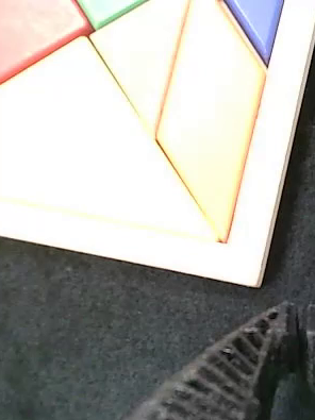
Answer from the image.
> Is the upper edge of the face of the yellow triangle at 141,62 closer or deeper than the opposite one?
deeper
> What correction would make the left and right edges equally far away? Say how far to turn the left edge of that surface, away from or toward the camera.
turn it toward the camera by 21 degrees
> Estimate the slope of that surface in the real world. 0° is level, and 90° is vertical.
3 degrees
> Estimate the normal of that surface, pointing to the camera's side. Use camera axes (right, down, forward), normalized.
x=-0.32, y=-0.21, z=-0.92
